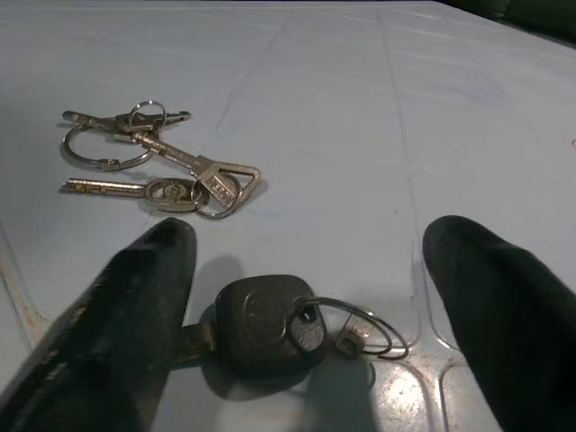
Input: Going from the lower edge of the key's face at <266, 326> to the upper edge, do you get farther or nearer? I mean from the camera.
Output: farther
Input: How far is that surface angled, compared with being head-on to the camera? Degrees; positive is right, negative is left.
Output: 10
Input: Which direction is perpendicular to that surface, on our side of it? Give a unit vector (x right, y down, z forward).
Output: [0.20, -0.70, -0.69]
